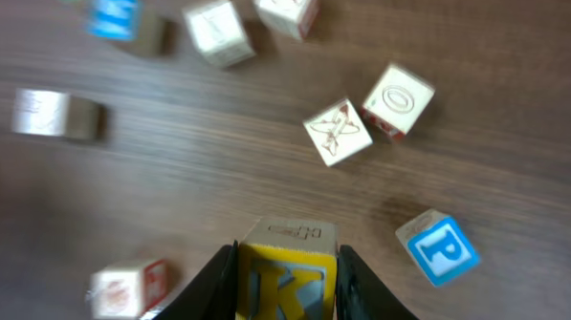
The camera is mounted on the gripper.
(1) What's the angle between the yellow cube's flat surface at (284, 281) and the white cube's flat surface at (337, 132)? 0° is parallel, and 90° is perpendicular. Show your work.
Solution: Normal (right, down, forward): [-0.13, 0.07, -0.99]
Other normal: [-0.14, 0.02, -0.99]
Result: 3°
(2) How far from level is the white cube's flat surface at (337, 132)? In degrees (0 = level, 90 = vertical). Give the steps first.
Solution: Normal (right, down, forward): [-0.14, 0.02, -0.99]
Up: [-0.14, -0.02, -0.99]
Result: 2°
